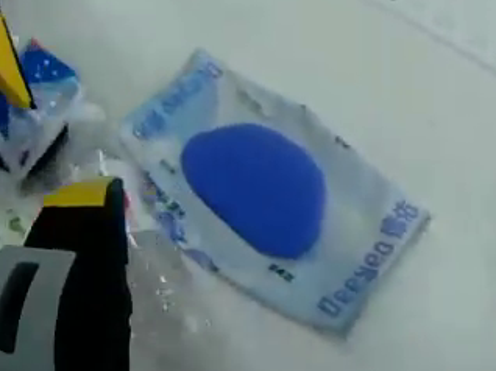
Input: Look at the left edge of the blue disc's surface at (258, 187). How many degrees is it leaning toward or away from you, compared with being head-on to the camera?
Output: 7° away from me
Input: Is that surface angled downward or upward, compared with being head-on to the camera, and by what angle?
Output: 20° upward
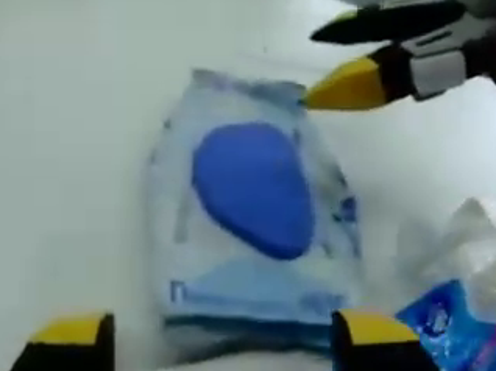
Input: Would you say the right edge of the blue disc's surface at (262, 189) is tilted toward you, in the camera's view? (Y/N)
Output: N
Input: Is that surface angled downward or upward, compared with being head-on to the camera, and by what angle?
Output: 44° upward
